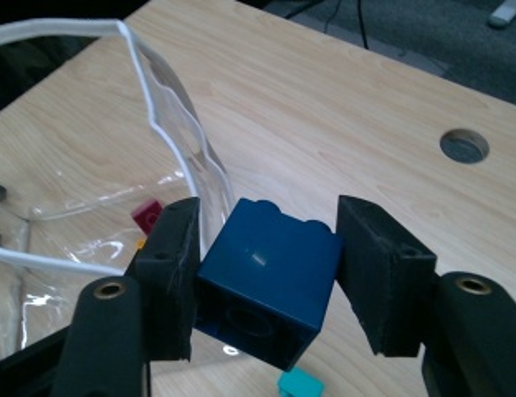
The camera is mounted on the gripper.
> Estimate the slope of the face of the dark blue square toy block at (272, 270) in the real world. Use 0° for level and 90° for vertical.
19°.
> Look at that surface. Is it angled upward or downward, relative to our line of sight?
Upward.
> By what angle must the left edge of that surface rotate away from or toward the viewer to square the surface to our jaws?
Turn it 6° away from the viewer.
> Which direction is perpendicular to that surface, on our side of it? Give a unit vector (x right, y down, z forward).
x=0.16, y=-0.68, z=-0.72
